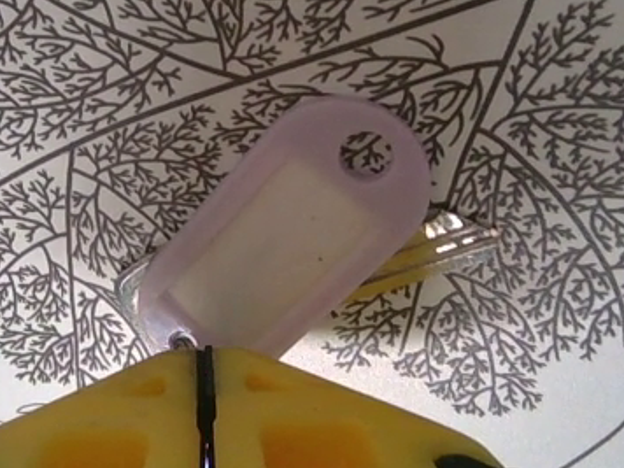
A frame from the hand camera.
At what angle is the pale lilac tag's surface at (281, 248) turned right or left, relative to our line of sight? left by 10°
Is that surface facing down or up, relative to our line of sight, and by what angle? down by 29°
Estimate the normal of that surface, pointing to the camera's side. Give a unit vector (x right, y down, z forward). [-0.12, 0.46, -0.88]
